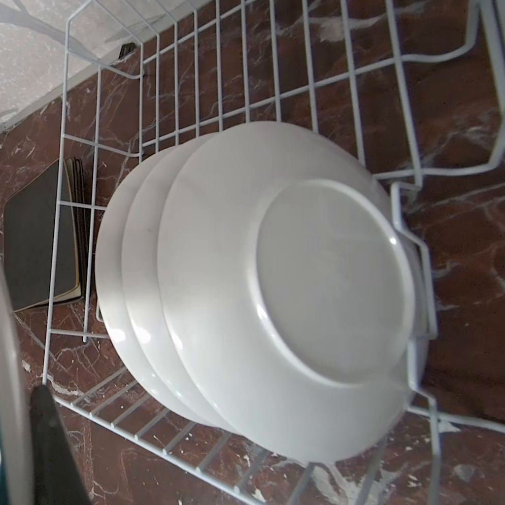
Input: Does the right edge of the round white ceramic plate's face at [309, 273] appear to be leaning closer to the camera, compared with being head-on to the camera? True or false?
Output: false
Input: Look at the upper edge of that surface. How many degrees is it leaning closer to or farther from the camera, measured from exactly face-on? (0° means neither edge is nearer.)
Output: 5° farther from the camera
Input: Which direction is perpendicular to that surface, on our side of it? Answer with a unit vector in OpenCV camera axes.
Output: (0.69, -0.09, -0.72)
